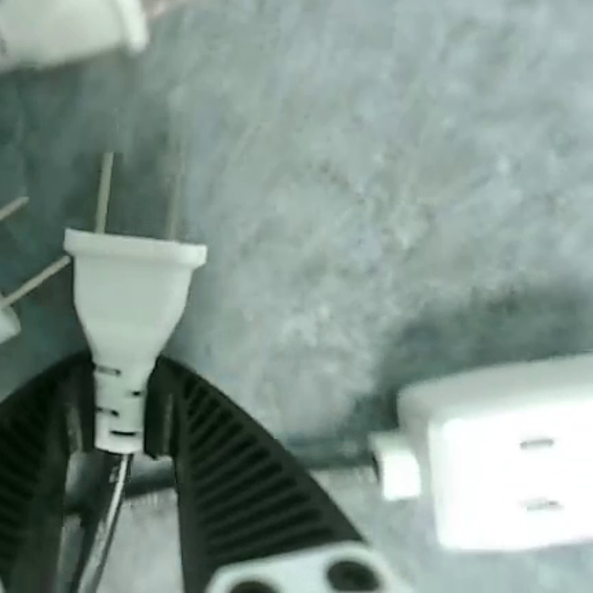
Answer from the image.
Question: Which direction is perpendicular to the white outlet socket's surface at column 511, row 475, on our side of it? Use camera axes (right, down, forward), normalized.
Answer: [0.21, 0.18, -0.96]

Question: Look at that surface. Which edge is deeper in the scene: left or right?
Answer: the right edge

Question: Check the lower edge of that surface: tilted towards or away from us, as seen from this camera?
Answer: away from us

